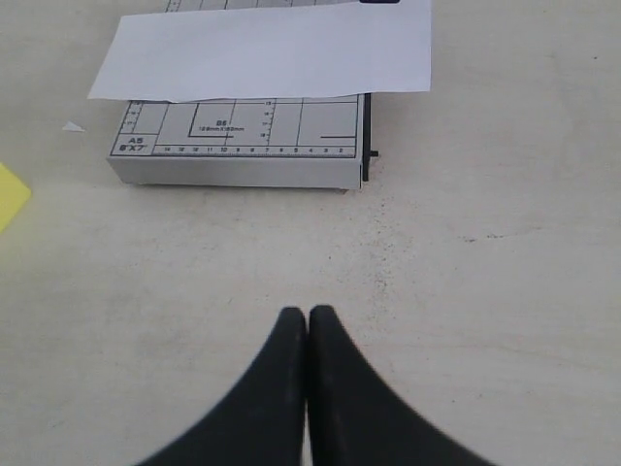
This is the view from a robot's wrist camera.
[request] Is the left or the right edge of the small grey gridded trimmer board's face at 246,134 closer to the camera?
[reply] the right edge
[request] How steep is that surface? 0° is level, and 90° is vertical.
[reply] 1 deg
